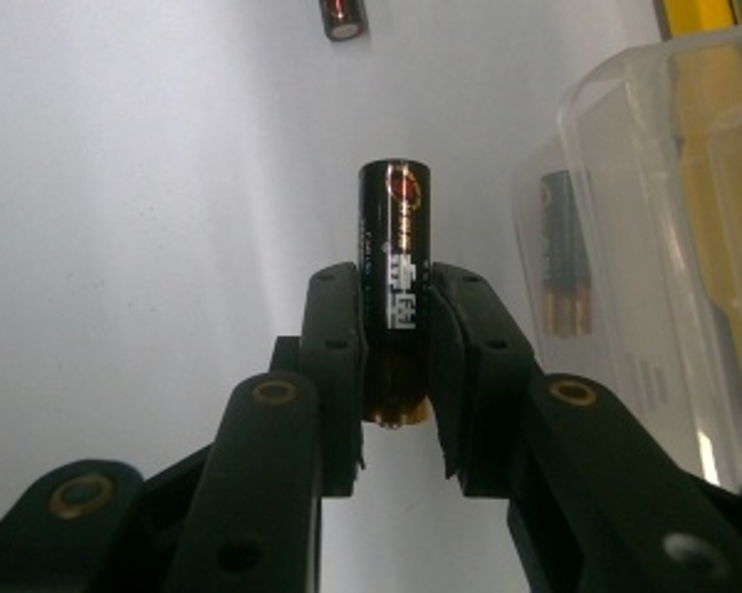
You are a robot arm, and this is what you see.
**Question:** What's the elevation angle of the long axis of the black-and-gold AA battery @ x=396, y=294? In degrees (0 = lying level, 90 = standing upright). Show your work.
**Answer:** Ends: lower x=397, y=426; upper x=396, y=161
Axis, upper to lower (right, down, forward): x=0.00, y=1.00, z=-0.01
Up: x=0.11, y=-0.01, z=-0.99
Result: 0 degrees

